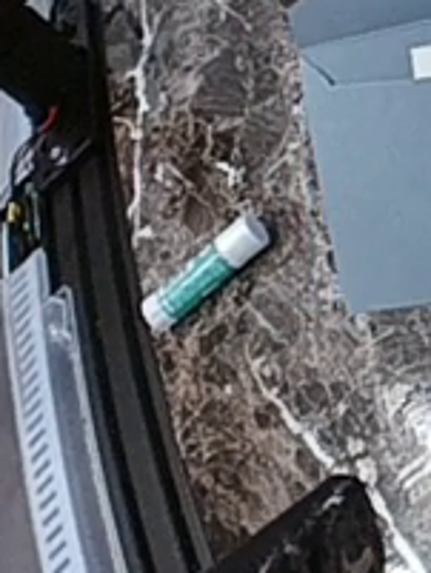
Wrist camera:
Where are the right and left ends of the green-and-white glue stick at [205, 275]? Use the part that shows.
[262, 225] and [150, 325]
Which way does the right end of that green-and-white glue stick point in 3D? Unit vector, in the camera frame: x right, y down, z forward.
(0.70, -0.59, -0.41)
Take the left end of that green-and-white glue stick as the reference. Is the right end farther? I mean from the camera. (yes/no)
no
